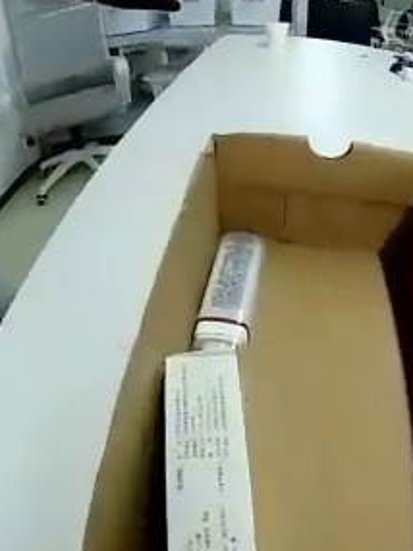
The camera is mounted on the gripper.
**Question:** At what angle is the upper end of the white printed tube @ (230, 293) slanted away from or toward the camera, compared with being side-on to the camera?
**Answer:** 46 deg away

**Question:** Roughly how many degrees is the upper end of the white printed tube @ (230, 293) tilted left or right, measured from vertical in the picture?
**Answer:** 13 deg right

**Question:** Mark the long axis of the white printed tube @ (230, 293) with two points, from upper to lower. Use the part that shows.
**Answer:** (244, 232) and (216, 355)

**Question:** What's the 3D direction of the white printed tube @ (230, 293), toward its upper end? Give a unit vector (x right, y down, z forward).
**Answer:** x=0.19, y=-0.66, z=0.73

